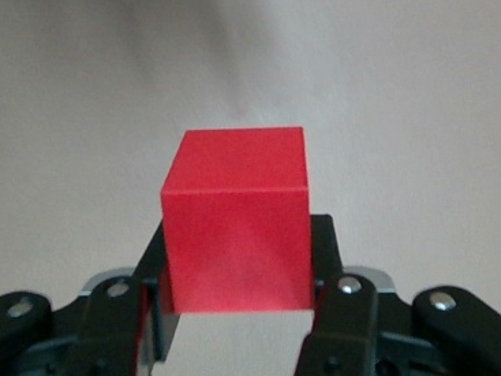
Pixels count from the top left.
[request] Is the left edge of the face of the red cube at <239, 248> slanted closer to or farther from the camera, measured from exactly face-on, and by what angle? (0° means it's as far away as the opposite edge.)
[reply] 4 deg farther
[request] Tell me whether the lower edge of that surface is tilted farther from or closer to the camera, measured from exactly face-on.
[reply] farther
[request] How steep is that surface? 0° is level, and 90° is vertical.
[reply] 8 deg
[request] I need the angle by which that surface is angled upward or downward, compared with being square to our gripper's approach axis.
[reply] 2 deg down
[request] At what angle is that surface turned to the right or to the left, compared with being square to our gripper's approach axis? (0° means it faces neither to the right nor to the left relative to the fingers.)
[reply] 0 deg
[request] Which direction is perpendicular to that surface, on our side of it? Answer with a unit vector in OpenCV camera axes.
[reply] x=-0.04, y=0.40, z=-0.92
